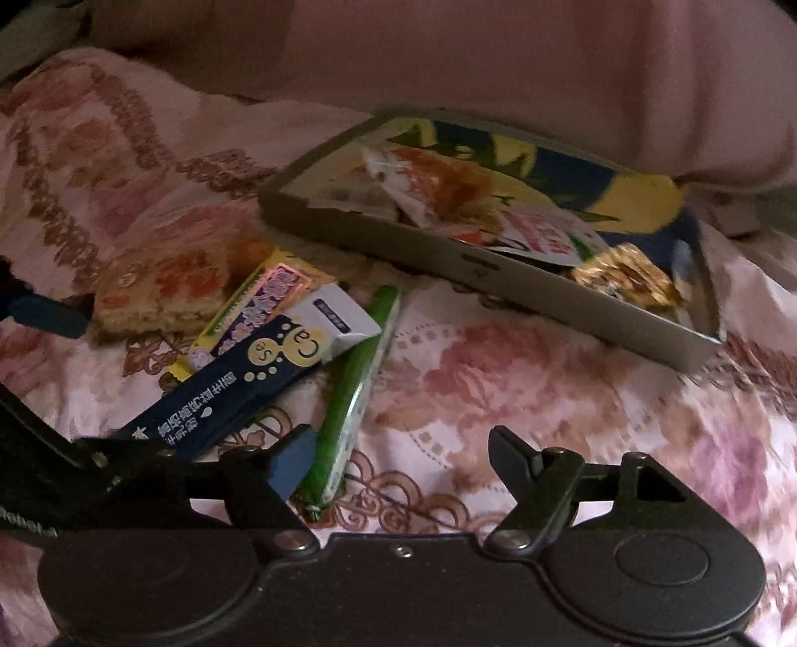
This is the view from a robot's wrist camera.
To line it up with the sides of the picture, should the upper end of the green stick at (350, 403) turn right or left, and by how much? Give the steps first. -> Ends: upper (392, 285); lower (310, 520)
Result: turn it 19° left
